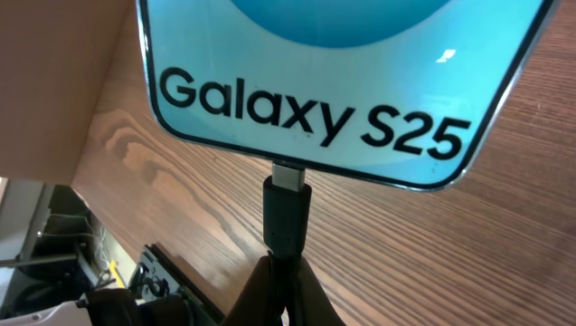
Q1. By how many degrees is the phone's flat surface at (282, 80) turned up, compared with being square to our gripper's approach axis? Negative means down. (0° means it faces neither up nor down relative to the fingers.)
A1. -1

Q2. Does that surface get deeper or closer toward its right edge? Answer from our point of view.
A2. closer

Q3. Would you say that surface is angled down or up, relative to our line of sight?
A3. down

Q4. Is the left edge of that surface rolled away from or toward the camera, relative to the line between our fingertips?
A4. away from the camera

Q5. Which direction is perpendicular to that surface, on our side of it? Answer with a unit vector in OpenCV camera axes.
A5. [-0.21, 0.43, -0.88]

